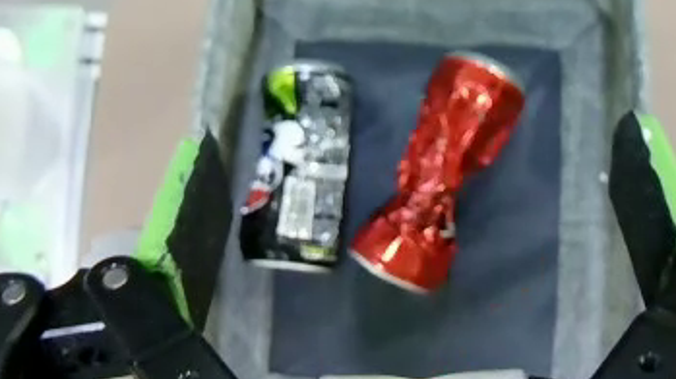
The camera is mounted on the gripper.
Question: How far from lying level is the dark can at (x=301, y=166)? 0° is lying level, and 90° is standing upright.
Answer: 0°

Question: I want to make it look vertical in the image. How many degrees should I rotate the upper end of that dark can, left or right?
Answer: turn it 9° left

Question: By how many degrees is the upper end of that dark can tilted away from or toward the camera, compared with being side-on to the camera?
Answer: 7° away

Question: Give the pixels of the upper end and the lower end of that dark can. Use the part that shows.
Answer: (x=318, y=62) and (x=285, y=270)

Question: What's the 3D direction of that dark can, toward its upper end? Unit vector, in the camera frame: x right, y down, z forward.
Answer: (0.14, -0.99, 0.09)

